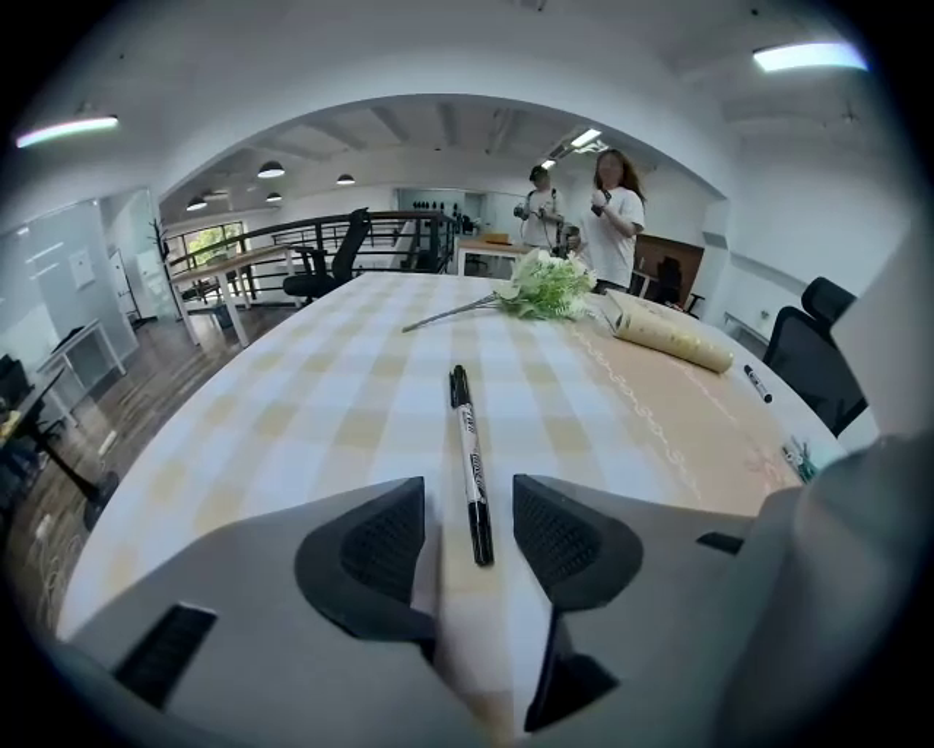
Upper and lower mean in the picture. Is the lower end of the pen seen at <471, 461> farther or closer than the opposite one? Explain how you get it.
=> Ends: lower <488, 565>; upper <456, 365>
Axis, upper to lower (right, down, forward): [0.12, 0.62, -0.78]
Result: closer
